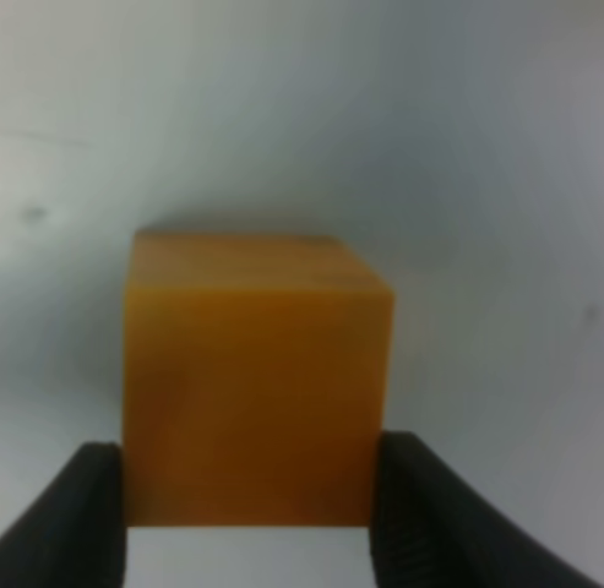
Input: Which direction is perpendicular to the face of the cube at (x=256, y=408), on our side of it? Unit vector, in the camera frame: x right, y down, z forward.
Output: (0.20, 0.24, -0.95)
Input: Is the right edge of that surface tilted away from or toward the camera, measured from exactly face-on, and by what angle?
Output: away by 9 degrees
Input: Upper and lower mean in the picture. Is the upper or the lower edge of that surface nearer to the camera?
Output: upper
